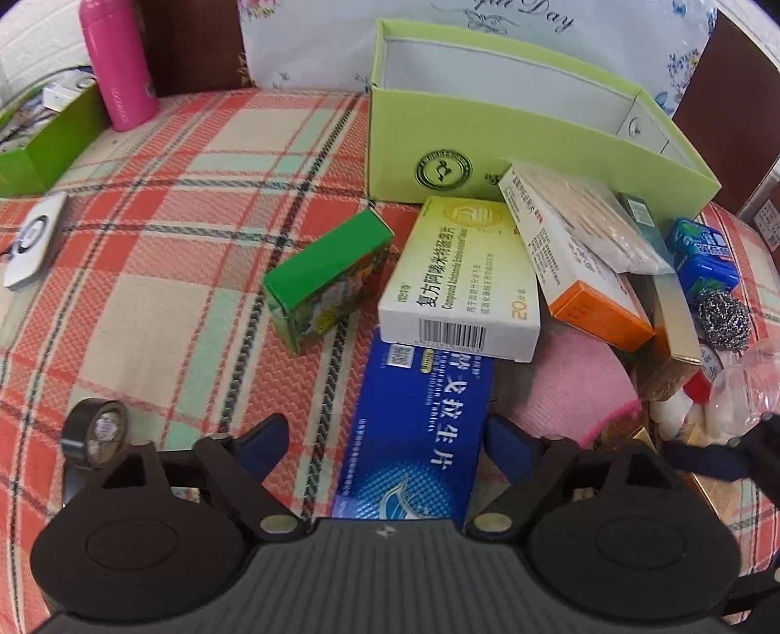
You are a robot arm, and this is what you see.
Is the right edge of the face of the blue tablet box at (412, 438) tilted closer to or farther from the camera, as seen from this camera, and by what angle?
Closer to the camera by 2°.
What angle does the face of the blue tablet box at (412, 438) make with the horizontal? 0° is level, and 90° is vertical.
11°.
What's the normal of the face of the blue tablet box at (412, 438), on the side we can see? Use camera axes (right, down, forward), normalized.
x=-0.10, y=-0.44, z=-0.89
